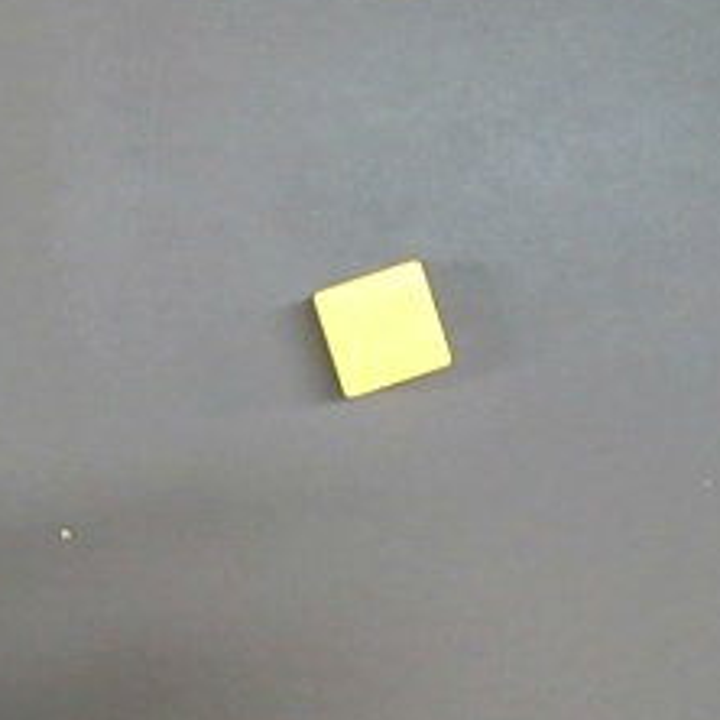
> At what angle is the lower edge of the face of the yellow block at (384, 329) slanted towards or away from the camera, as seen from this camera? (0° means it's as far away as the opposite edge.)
away by 6°
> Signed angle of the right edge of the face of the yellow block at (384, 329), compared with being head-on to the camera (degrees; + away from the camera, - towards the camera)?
-2
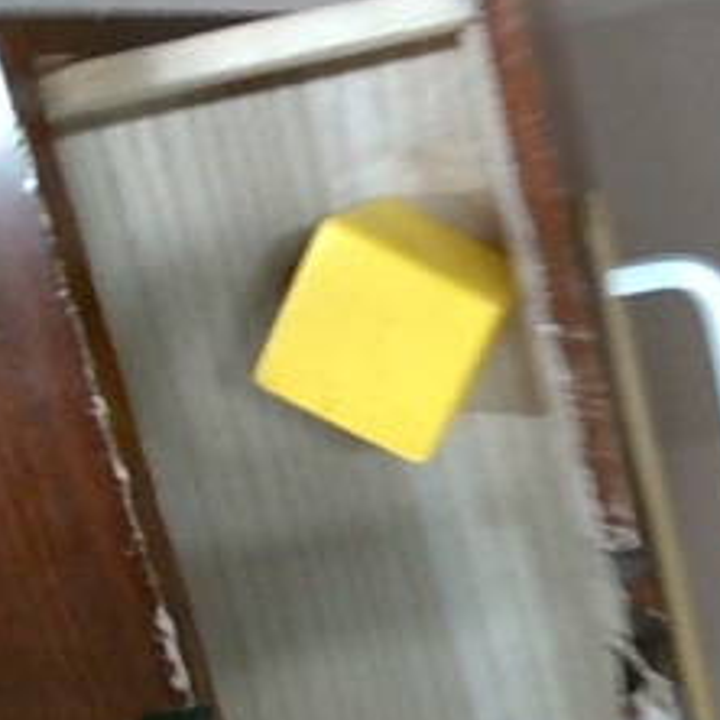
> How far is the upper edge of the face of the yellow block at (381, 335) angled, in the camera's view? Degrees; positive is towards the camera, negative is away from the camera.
14
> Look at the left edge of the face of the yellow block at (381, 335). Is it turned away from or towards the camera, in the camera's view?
away
